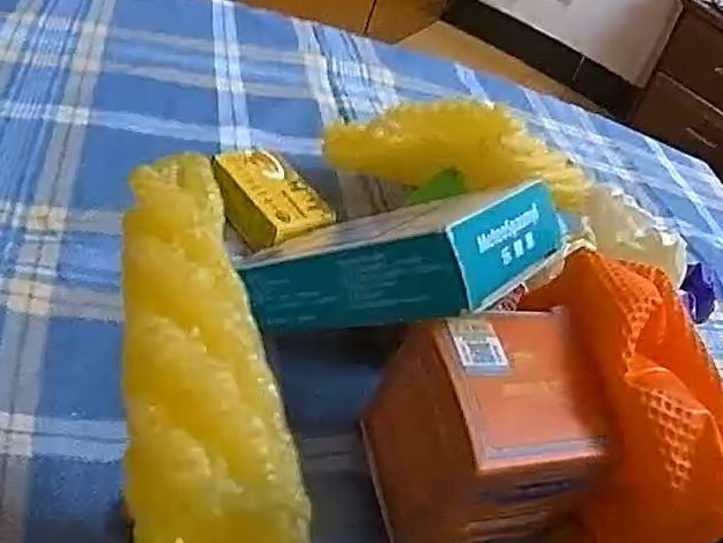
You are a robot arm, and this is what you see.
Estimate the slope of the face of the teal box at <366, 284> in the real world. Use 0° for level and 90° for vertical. 85°
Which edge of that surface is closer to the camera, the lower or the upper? Upper
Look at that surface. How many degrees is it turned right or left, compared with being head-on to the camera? Left by 38°
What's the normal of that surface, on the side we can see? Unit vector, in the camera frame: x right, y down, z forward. x=-0.59, y=0.26, z=-0.76
